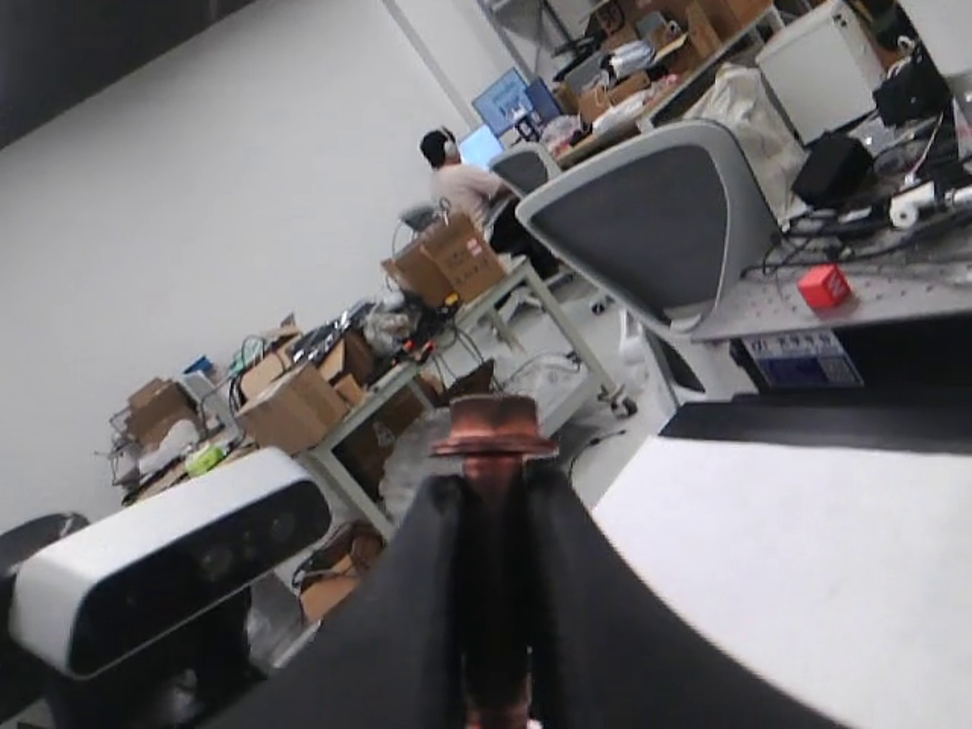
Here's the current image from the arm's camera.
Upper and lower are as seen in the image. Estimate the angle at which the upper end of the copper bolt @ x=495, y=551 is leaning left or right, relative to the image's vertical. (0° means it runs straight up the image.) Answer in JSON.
{"direction": "right", "degrees": 1}
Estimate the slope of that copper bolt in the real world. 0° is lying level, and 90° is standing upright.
47°
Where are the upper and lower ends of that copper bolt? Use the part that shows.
x=497, y=395 and x=493, y=728
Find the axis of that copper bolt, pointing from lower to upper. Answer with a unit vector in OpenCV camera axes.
(0.02, -0.99, 0.13)
